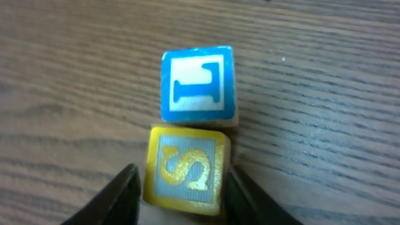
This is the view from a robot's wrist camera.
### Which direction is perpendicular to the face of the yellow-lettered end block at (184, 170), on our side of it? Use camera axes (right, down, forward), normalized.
x=-0.16, y=-0.13, z=-0.98

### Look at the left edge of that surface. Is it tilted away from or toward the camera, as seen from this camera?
away from the camera

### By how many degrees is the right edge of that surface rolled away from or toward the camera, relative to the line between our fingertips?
toward the camera by 13°

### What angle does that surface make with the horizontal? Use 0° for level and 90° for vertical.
2°

